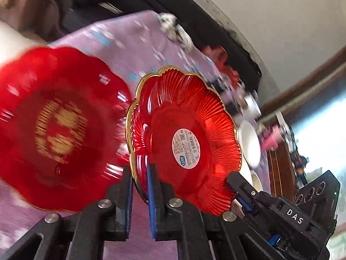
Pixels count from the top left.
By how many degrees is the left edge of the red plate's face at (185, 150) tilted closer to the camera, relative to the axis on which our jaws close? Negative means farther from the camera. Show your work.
Normal (right, down, forward): x=0.65, y=-0.25, z=-0.72
Line between the fingertips: x=0.98, y=0.00, z=0.20
Result: 30
